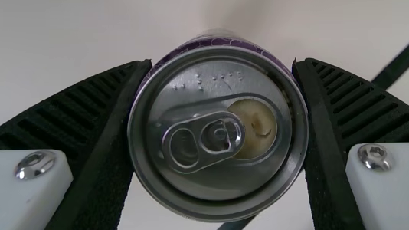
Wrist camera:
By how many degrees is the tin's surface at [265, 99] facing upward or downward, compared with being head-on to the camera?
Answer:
down by 7 degrees
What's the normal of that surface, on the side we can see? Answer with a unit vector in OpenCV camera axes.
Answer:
[-0.09, 0.18, -0.98]
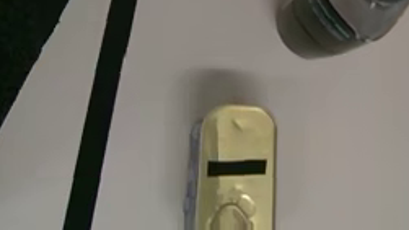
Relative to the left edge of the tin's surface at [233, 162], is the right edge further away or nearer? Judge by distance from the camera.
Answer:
further away
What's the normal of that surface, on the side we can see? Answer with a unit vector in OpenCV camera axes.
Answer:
[0.22, -0.06, -0.97]
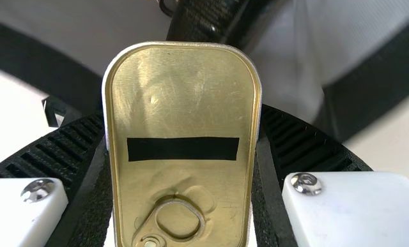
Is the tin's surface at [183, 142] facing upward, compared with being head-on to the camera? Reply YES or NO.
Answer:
NO
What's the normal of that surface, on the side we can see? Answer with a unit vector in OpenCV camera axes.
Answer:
[0.08, 0.26, -0.96]
